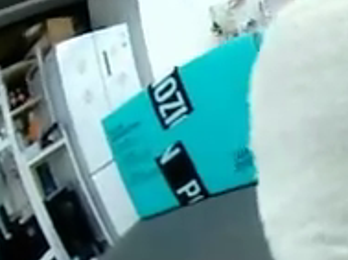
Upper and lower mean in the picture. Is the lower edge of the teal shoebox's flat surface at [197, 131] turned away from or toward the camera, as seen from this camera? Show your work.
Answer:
Normal (right, down, forward): x=-0.62, y=0.31, z=-0.72
Result: away
